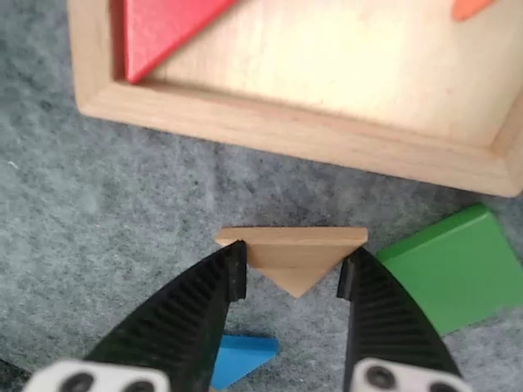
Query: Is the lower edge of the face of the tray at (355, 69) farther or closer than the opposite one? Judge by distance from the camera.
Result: Farther.
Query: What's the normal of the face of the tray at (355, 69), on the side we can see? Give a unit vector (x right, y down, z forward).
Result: [-0.06, 0.51, -0.86]
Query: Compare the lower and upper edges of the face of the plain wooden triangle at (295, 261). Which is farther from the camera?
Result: Lower.
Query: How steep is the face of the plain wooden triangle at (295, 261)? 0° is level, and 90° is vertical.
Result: 5 degrees.
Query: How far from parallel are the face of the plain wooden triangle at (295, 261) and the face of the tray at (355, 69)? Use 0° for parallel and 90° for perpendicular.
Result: 5 degrees.
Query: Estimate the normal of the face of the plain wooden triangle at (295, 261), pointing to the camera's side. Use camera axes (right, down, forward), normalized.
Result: [-0.14, 0.55, -0.82]
